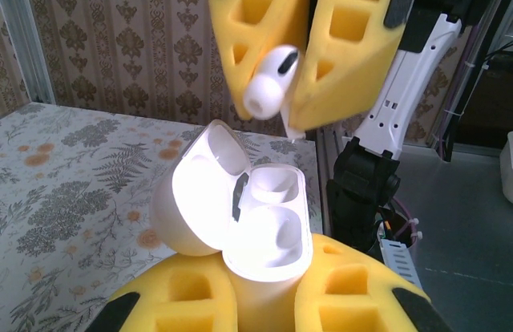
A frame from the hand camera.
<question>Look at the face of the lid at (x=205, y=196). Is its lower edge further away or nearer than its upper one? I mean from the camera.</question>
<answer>nearer</answer>
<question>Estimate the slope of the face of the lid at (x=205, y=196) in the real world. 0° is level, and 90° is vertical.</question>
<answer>51°</answer>
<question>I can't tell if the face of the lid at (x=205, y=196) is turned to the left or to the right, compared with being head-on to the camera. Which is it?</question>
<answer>right</answer>
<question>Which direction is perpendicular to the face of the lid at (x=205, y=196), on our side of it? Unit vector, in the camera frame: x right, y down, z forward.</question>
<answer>[0.83, -0.48, -0.29]</answer>
